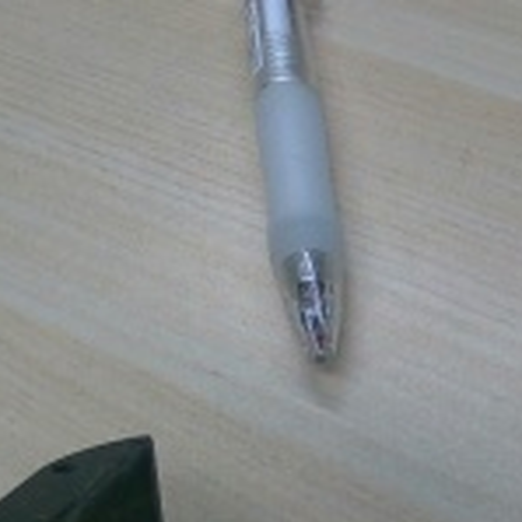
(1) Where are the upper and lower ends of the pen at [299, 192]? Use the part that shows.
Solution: [268, 0] and [325, 362]
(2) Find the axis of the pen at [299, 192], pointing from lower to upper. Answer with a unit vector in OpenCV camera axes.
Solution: x=-0.08, y=-0.80, z=0.60
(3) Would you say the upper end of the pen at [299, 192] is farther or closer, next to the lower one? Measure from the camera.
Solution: farther
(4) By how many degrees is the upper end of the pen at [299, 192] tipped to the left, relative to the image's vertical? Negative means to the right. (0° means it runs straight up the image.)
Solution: 9
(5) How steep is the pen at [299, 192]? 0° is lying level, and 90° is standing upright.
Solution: 3°
